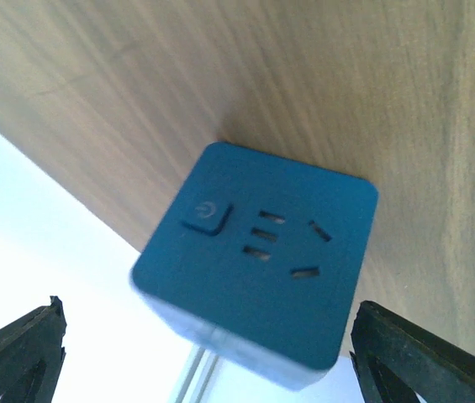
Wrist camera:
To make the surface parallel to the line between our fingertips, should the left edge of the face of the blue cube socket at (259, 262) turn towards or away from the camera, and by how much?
Turn it 7° towards the camera.
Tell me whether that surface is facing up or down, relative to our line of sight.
Up.
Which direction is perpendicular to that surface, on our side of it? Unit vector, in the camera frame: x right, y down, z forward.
(-0.05, -0.56, -0.83)
